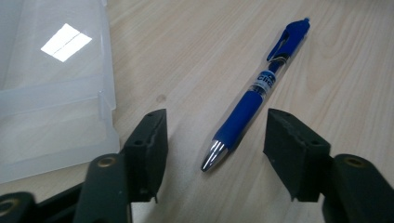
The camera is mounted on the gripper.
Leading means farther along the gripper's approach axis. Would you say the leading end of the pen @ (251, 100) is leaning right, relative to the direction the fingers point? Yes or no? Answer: yes
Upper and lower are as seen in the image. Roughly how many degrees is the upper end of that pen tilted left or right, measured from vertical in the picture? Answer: 33 degrees right
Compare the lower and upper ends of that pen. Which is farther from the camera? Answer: the upper end
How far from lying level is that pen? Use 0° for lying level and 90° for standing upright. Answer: 0 degrees
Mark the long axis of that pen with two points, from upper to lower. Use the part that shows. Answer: (306, 17) and (204, 172)
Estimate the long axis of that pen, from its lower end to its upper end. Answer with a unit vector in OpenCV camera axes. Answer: (0.57, -0.71, 0.43)
